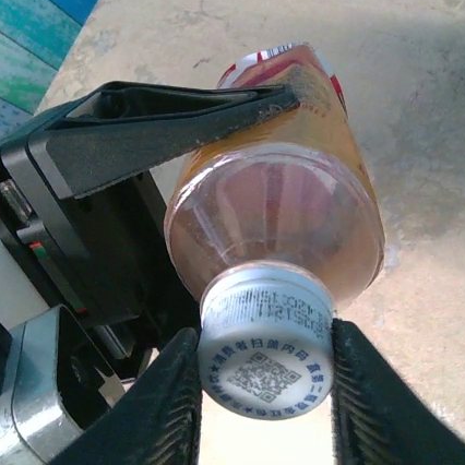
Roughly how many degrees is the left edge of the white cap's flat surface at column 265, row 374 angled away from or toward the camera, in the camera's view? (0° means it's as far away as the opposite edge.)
6° away from the camera
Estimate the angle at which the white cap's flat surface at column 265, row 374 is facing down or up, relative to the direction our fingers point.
0°
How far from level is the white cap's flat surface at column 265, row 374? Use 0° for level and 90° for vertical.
51°
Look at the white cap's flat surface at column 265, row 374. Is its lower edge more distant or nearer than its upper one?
more distant
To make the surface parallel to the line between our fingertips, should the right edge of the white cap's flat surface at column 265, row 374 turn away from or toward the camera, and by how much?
turn it 3° away from the camera
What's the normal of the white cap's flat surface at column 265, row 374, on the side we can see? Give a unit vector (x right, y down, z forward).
[-0.13, 0.53, -0.84]
